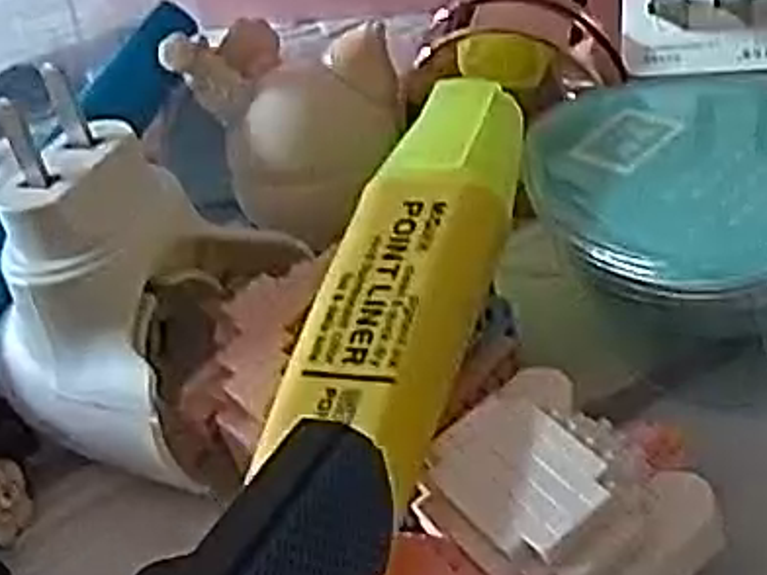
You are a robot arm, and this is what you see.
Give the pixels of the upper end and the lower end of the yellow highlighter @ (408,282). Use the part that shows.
(498,62) and (327,504)
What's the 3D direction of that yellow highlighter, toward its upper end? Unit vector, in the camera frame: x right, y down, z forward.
(0.30, -0.72, 0.62)
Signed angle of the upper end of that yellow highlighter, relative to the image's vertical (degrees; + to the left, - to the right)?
-21
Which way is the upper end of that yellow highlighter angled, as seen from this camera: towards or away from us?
Away from us
